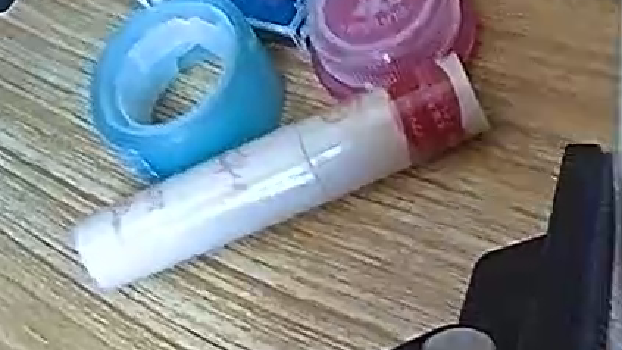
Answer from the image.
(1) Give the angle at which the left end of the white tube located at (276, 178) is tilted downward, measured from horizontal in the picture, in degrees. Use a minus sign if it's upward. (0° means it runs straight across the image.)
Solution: 24
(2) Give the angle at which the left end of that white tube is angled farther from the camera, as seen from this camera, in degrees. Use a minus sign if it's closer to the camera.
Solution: 15
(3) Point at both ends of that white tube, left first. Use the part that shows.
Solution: (80, 264) and (474, 90)
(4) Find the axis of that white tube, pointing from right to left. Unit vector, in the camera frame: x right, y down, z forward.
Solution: x=-0.89, y=0.40, z=0.21
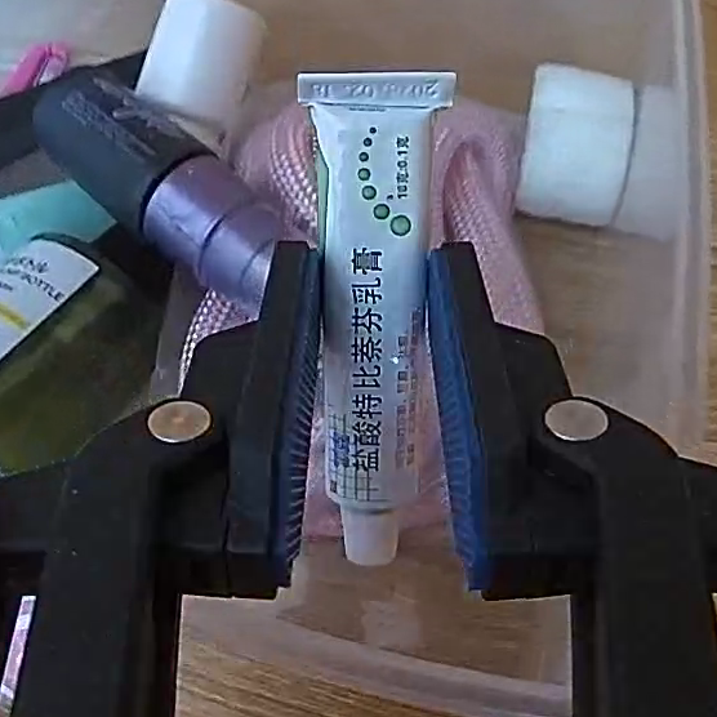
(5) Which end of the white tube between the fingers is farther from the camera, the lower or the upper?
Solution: The lower end.
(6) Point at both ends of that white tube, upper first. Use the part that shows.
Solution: (376, 72) and (370, 565)
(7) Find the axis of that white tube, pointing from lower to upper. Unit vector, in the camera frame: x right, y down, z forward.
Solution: x=0.01, y=-0.92, z=-0.40
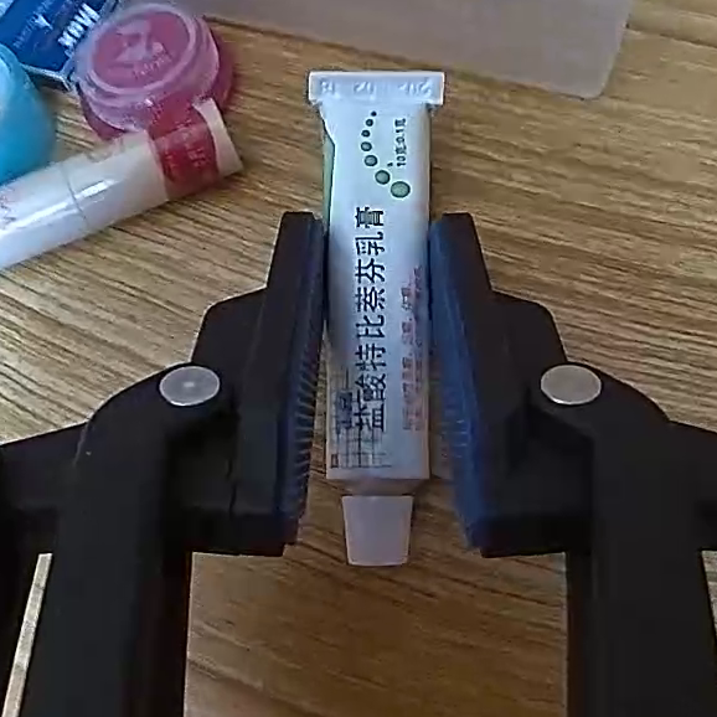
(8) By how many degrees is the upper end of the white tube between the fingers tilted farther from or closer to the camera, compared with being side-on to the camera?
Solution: Farther from the camera by 6 deg.
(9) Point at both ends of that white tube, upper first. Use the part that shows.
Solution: (377, 72) and (374, 565)
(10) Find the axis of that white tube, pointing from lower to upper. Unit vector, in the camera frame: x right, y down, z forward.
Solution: x=0.01, y=-1.00, z=0.04
